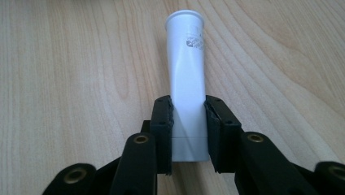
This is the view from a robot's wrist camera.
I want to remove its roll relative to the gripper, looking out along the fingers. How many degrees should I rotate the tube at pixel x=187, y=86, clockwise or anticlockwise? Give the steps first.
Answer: Ends: upper x=183, y=9; lower x=191, y=160
Axis, lower to upper (right, down, forward): [-0.03, -0.96, 0.26]
Fingers: [-0.01, -0.31, 0.95]
Result: turn it clockwise by 2°
